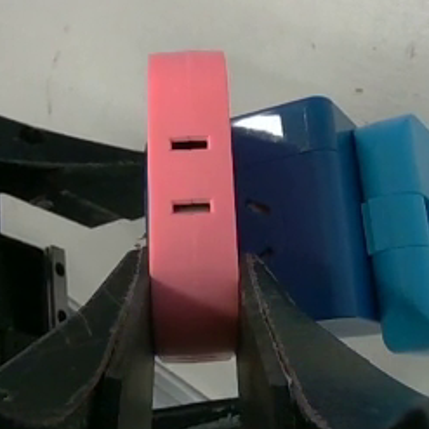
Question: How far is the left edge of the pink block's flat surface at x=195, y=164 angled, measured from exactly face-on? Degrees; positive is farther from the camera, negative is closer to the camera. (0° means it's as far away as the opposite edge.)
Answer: 1

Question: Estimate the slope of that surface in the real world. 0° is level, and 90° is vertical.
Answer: 44 deg

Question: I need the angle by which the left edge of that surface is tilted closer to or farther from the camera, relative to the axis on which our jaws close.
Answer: 0 deg

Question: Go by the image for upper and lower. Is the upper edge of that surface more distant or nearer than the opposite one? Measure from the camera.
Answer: More distant

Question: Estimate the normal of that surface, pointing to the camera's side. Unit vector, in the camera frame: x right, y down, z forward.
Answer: [0.01, -0.26, -0.97]

